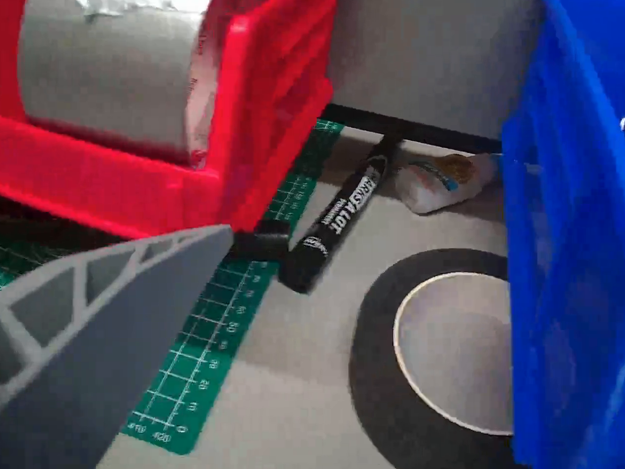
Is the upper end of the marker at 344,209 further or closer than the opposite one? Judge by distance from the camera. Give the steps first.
Ends: upper 396,135; lower 288,288
Axis, lower to upper (right, down, forward): [0.45, -0.58, 0.68]
Result: Further.
